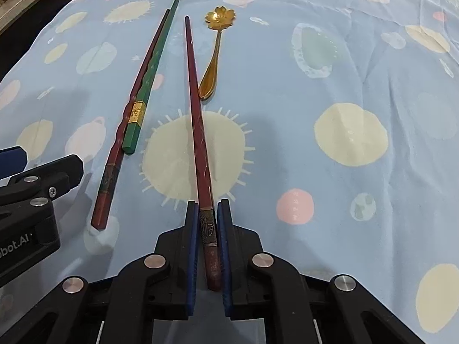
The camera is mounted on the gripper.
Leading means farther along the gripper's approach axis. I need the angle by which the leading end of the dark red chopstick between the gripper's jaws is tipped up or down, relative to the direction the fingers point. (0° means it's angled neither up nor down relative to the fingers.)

37° up.

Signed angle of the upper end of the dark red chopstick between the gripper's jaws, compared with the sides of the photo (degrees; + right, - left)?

-6

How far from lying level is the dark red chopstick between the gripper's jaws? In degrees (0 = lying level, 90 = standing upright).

2°.

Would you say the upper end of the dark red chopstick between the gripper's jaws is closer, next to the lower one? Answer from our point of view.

Nope.

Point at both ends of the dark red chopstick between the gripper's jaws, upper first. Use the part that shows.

(187, 16) and (215, 291)

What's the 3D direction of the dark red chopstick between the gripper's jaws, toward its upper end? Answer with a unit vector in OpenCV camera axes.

(-0.15, -0.84, 0.52)

